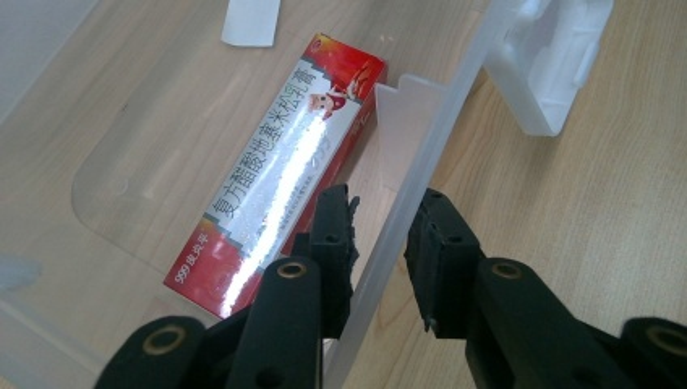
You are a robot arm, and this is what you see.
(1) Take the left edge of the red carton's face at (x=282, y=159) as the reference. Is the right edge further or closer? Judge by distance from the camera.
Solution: Closer.
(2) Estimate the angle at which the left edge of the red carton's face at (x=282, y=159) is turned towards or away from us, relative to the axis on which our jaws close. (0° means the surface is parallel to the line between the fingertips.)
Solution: Away by 5°.
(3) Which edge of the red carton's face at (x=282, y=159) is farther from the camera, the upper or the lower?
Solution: Upper.
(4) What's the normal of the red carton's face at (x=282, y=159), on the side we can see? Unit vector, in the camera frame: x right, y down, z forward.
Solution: [-0.09, -0.25, -0.96]
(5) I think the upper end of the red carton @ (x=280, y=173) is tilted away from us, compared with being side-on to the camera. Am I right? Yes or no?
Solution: Yes.
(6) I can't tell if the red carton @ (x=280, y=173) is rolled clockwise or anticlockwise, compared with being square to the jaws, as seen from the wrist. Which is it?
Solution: Clockwise.
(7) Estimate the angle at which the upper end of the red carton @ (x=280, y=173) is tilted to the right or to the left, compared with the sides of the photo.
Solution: Right by 31°.
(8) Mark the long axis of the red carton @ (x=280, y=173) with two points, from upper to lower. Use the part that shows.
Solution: (x=357, y=43) and (x=201, y=307)
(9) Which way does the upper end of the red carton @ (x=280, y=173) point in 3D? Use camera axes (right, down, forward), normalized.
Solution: [0.47, -0.86, 0.18]
